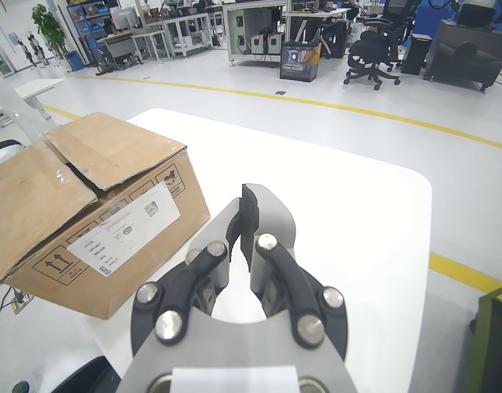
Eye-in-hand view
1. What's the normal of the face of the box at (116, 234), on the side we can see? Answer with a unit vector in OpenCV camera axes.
x=0.80, y=0.39, z=-0.46
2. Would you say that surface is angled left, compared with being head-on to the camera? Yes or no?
no
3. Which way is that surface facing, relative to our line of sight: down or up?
down
